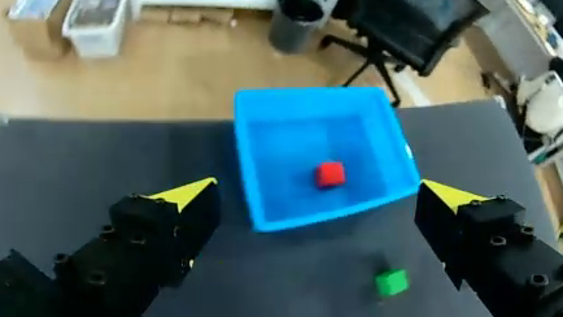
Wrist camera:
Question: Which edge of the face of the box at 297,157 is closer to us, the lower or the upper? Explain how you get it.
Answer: Normal (right, down, forward): x=0.25, y=-0.32, z=-0.91
Result: lower

